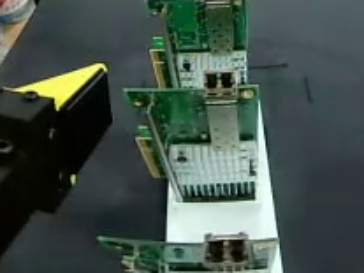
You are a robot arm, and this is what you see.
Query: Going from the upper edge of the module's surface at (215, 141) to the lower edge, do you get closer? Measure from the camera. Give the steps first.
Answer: Normal (right, down, forward): (-0.07, 0.83, -0.56)
Result: no
